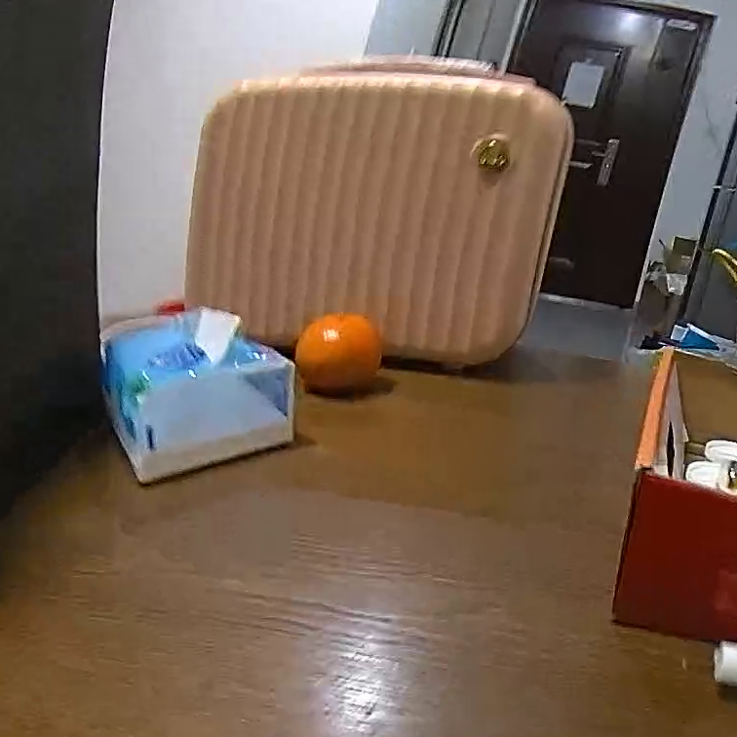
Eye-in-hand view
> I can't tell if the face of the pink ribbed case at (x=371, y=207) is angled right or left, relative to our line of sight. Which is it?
Left
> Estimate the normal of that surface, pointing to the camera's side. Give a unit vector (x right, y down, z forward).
[-0.28, 0.26, -0.93]
